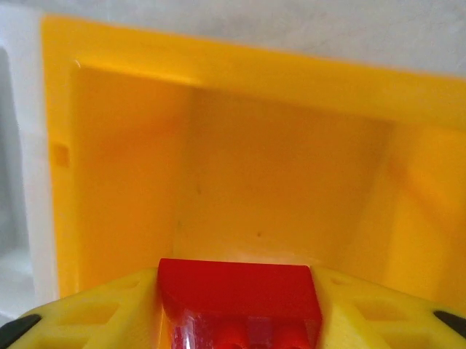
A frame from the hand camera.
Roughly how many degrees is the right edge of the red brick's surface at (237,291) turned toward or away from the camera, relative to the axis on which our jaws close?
Away from the camera by 2°.
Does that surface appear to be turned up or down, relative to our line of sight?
Up.
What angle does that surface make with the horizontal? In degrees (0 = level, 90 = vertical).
74°.
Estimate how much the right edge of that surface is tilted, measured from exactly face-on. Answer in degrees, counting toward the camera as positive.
-3
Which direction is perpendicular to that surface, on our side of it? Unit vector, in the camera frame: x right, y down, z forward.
(0.03, -0.83, -0.55)
